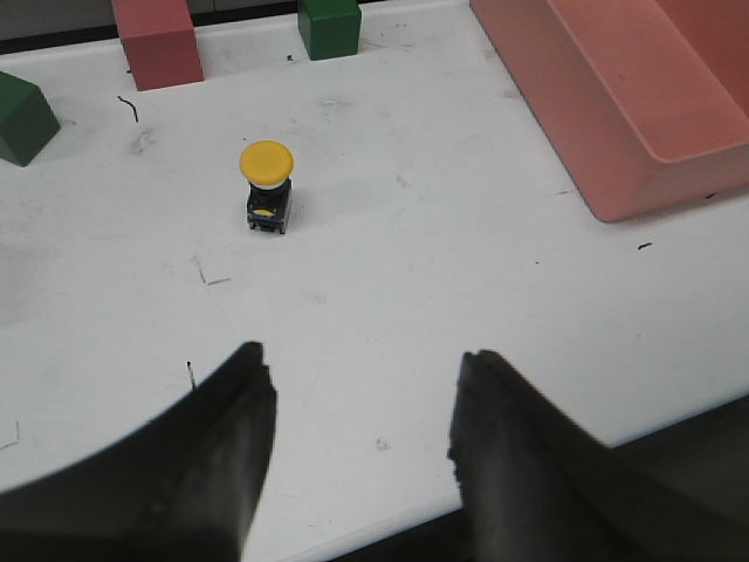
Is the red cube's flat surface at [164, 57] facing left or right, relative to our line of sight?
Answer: right
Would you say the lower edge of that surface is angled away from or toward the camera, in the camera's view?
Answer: away
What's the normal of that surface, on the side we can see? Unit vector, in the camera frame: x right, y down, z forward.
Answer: (0.33, 0.88, -0.35)
